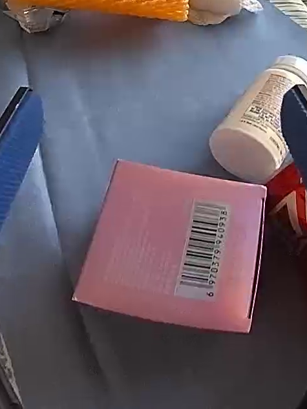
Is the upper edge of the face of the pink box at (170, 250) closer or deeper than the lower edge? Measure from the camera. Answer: deeper
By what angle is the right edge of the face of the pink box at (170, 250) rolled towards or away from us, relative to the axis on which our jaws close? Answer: 3° away
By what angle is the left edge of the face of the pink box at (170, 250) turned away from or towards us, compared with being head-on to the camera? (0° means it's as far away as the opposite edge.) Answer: 6° towards
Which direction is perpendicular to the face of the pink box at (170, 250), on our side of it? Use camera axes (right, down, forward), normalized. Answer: [0.06, -0.35, -0.93]
